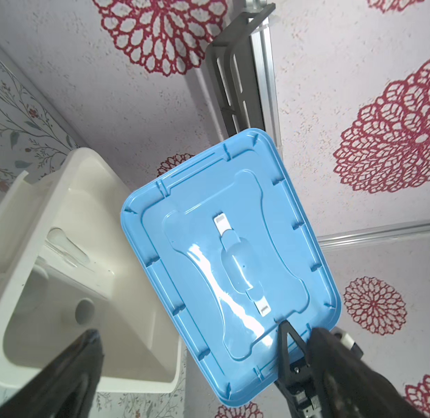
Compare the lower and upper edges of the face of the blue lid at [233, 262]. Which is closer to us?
Upper.

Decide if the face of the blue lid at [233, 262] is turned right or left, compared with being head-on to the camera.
Right.

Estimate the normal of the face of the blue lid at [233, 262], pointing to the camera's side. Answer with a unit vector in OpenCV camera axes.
(0.29, 0.08, -0.95)

